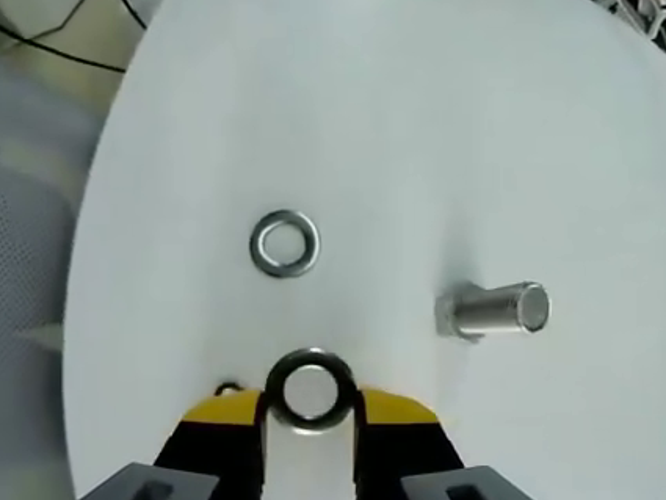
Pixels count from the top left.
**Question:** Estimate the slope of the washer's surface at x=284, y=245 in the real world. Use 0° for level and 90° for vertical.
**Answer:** 0°.

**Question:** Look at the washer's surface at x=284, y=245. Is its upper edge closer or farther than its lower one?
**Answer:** Farther.

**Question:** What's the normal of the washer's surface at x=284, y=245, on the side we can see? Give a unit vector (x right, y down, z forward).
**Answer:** [0.05, -0.20, -0.98]

